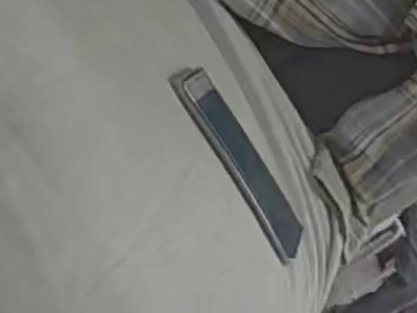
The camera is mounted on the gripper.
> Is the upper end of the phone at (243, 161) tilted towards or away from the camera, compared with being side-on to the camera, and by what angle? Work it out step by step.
Ends: upper (181, 69); lower (298, 257)
Axis, lower to upper (right, down, forward): [-0.55, -0.83, -0.09]
Result: 7° towards
